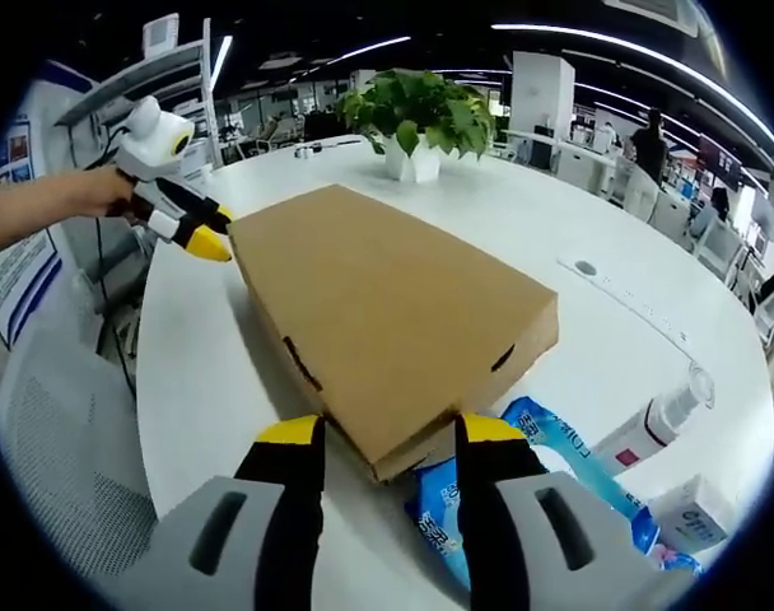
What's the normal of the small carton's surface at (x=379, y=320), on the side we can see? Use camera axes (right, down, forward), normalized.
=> x=-0.06, y=-0.72, z=-0.69
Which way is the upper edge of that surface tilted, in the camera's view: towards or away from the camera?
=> Away.
